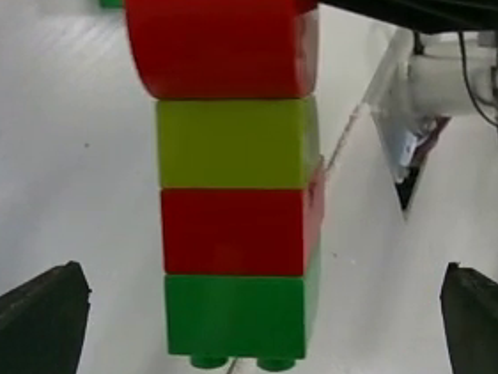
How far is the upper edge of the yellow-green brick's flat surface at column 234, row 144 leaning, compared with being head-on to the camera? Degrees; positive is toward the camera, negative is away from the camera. 7
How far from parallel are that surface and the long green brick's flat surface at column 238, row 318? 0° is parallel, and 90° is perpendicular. 2 degrees.
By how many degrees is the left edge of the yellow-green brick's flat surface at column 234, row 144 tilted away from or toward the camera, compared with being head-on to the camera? Away from the camera by 11 degrees.
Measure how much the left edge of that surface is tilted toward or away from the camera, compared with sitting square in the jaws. Away from the camera by 7 degrees.
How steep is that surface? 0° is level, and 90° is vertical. 69 degrees.
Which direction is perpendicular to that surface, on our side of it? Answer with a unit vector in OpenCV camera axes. [-0.18, 0.18, -0.97]
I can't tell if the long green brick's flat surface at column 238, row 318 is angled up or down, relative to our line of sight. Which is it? Down.
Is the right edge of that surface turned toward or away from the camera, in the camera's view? Toward the camera.
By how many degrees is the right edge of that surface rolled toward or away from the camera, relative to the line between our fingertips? Toward the camera by 8 degrees.
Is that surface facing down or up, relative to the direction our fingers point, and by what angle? Up by 37 degrees.
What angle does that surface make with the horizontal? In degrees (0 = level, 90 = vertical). 70 degrees.
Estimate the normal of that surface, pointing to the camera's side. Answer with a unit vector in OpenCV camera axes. [-0.20, 0.21, -0.96]
